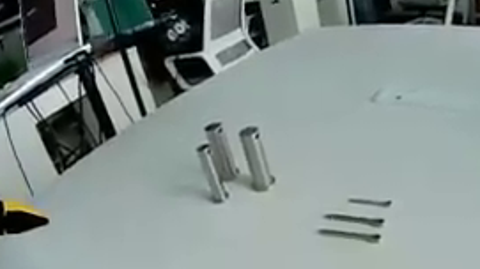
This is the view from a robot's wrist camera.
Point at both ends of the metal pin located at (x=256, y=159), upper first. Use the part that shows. (x=247, y=127) and (x=265, y=190)
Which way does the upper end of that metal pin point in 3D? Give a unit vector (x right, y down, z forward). [-0.27, -0.90, -0.35]
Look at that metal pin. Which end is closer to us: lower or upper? upper
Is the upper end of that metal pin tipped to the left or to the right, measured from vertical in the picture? left
